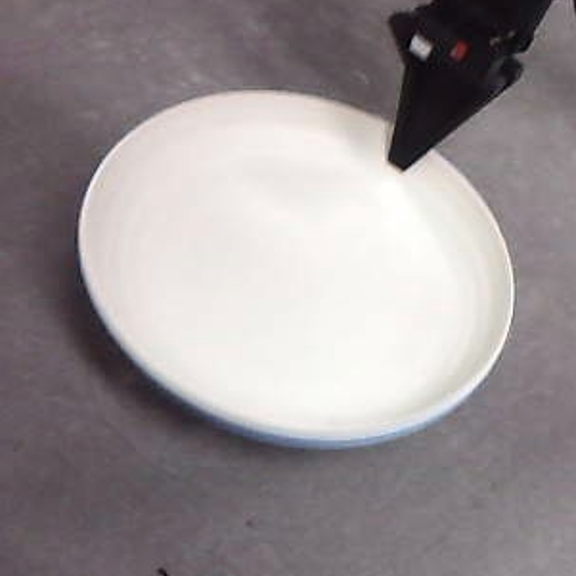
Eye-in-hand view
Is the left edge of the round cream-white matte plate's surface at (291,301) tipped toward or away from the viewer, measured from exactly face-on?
toward the viewer
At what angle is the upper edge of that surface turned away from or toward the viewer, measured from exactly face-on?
away from the viewer by 32 deg
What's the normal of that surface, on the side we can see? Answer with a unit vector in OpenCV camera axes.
x=0.17, y=-0.54, z=-0.83
